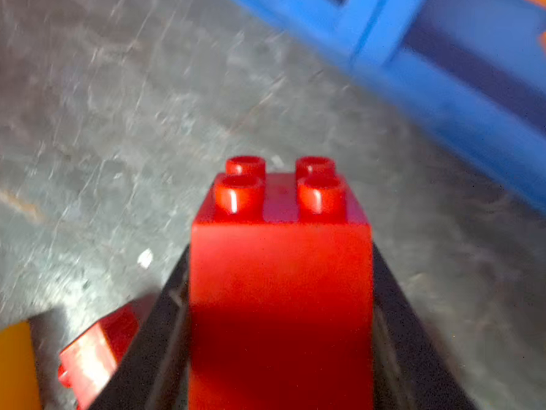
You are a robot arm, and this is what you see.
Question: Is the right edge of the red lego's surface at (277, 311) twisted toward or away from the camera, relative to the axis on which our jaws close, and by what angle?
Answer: Toward by 2°

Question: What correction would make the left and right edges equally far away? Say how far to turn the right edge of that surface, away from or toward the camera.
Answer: 0°

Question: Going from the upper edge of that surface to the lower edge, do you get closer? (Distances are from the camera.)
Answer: No

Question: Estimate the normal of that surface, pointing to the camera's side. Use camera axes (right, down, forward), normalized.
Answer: (-0.01, 0.33, -0.95)

